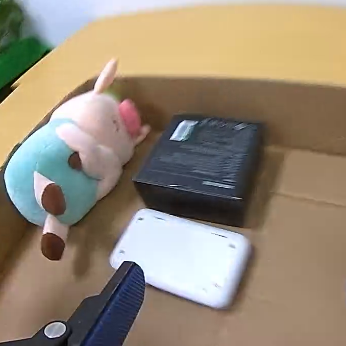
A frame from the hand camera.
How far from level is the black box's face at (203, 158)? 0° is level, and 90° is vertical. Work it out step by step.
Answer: Normal (right, down, forward): [-0.26, -0.63, -0.73]
Up: [-0.26, -0.68, -0.69]
Result: 4°
